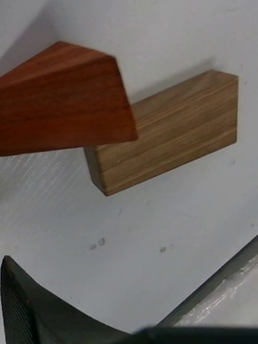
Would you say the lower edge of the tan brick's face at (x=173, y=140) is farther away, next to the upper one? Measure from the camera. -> Yep
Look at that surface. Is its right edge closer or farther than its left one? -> Farther
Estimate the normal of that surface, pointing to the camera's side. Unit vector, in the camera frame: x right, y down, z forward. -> (0.46, 0.42, -0.78)
